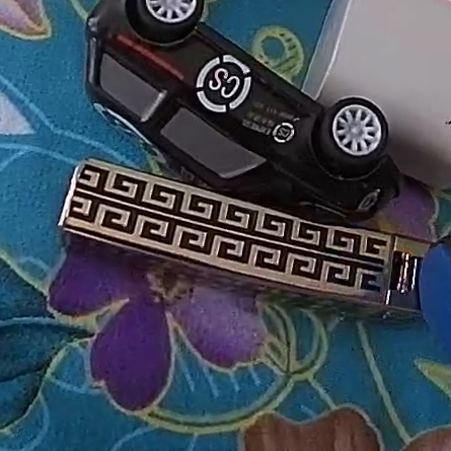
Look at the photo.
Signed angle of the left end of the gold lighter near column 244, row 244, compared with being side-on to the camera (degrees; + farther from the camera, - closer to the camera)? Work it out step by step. Ends: left column 66, row 191; right column 424, row 288
Axis, right to left (right, down, forward): [-0.95, -0.27, -0.13]
Result: -10
